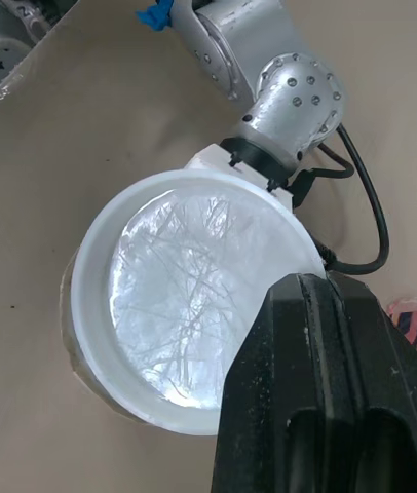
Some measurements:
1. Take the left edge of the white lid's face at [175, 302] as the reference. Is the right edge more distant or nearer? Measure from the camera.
Nearer.
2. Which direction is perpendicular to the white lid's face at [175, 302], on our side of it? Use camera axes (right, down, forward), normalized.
(-0.12, -0.08, -0.99)
